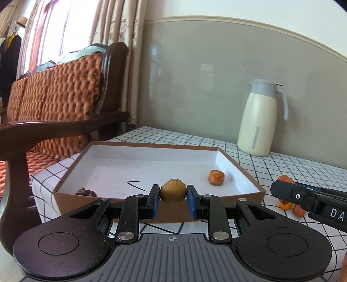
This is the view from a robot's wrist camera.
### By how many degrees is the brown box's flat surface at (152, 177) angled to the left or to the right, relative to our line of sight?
5 degrees right

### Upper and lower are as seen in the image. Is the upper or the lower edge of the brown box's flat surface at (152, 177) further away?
Upper

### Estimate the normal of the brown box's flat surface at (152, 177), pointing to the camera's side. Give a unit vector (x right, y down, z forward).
x=0.11, y=-0.94, z=-0.32

